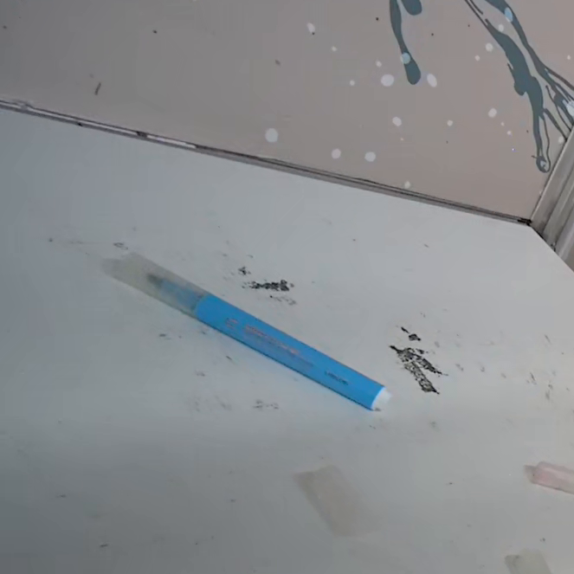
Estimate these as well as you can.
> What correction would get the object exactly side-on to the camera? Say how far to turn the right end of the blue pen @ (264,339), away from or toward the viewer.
Turn it away from the viewer by 21°
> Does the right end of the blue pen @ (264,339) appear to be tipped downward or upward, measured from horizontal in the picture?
Downward
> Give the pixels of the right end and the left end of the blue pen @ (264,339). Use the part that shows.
(385,402) and (109,257)
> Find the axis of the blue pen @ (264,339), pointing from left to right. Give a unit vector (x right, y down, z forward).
x=0.80, y=0.48, z=-0.36
